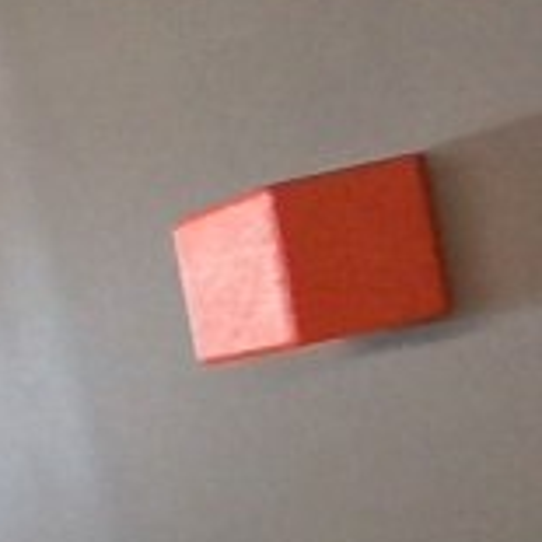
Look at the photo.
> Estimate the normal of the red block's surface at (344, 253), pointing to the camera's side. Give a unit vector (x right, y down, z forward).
x=0.52, y=-0.14, z=-0.84
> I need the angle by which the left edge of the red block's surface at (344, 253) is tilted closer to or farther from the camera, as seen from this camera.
closer by 34 degrees
